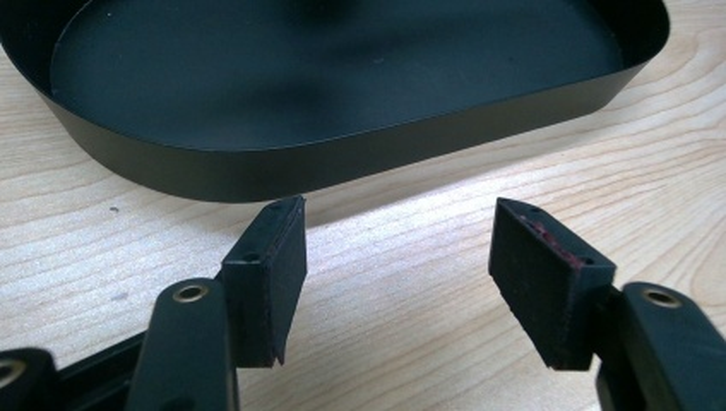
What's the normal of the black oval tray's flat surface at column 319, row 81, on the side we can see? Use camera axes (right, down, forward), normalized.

(0.16, -0.48, -0.86)

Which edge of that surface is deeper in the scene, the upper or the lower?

the upper edge

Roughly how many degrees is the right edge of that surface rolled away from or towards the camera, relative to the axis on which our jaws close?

9 degrees away from the camera

